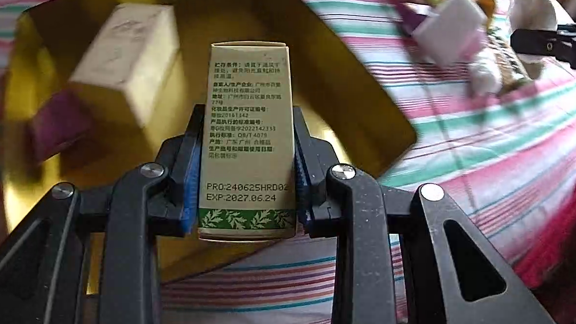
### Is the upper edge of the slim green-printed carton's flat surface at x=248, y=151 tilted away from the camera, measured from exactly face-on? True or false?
true

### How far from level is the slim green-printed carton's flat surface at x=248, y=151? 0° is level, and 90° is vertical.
12°

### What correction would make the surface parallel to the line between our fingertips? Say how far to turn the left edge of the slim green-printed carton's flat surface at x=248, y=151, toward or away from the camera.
0°

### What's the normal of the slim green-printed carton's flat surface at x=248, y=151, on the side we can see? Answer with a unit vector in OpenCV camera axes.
(0.14, -0.19, -0.97)

